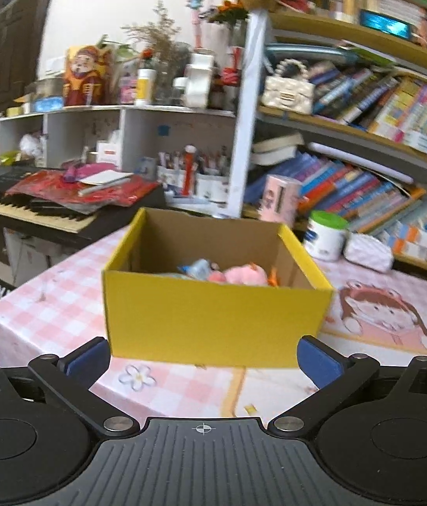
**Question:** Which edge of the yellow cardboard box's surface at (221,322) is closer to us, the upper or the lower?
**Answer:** Upper.

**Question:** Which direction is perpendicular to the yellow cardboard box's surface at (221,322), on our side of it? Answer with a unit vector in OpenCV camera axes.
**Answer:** (0.04, 0.44, -0.90)

